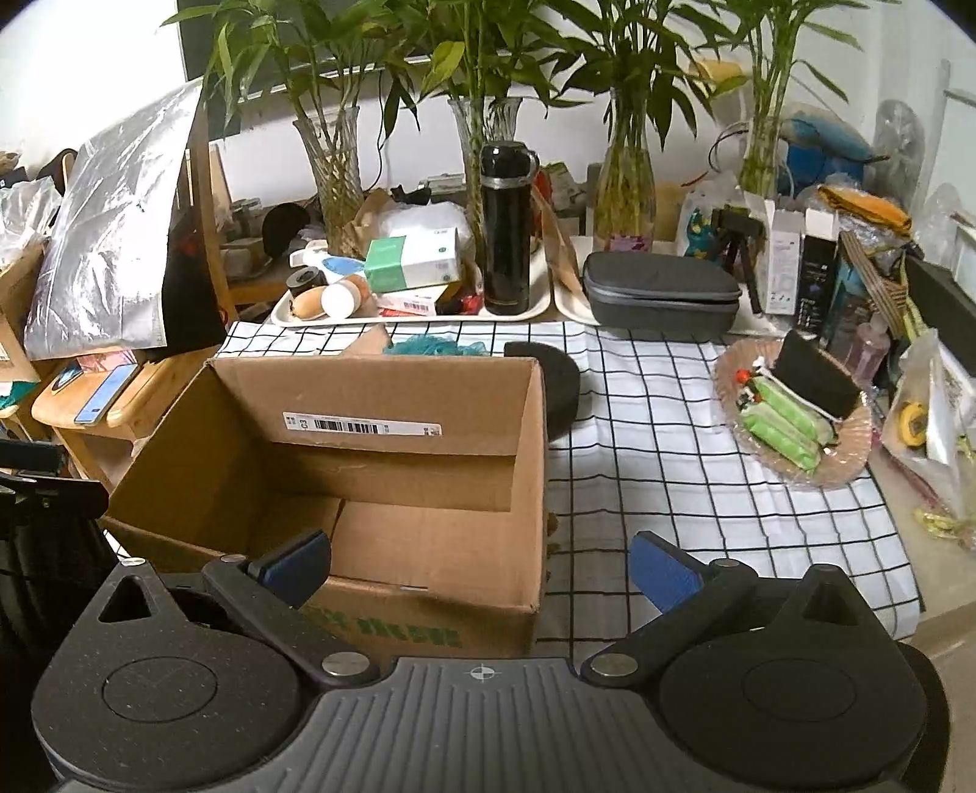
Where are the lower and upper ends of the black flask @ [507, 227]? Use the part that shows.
[506, 315] and [507, 141]
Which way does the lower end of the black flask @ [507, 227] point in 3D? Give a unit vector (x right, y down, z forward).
(0.01, 0.73, 0.68)
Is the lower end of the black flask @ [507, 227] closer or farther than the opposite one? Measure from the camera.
farther
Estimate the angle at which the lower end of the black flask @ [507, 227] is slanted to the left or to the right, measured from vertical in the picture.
0 deg
